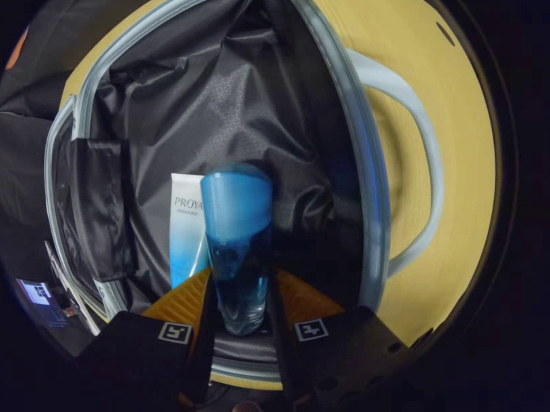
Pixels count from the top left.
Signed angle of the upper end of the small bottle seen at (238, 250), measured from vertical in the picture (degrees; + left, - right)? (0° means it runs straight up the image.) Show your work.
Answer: Ends: upper (234, 163); lower (244, 334)
Result: 4
